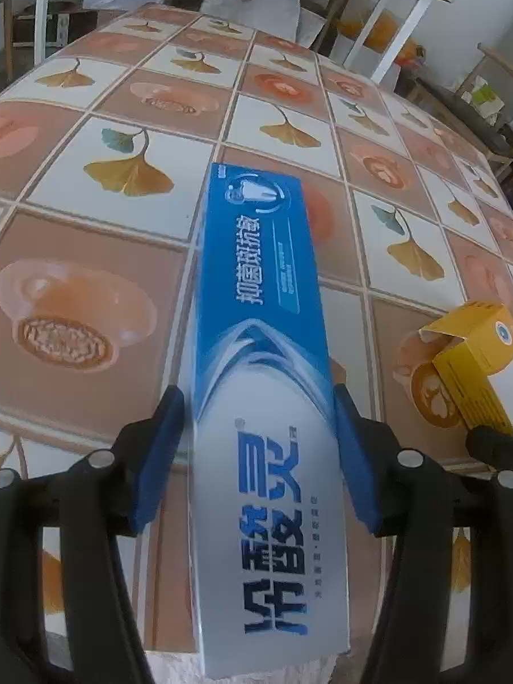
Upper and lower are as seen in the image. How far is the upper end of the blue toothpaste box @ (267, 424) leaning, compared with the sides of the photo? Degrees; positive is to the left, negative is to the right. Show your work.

Ends: upper (251, 162); lower (281, 678)
Result: 3

